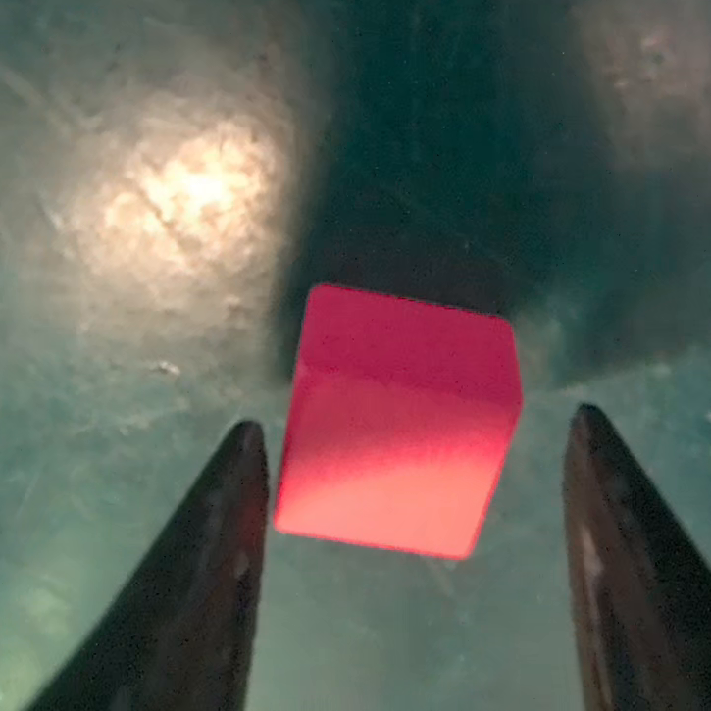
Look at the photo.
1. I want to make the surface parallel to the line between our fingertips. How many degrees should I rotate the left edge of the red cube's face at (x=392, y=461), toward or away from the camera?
Turn it 2° toward the camera
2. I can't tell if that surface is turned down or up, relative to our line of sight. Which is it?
Down
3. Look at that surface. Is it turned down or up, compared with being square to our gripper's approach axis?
Up
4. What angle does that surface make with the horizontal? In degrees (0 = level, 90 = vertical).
6°
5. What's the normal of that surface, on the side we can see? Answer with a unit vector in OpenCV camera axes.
[-0.09, 0.63, -0.77]
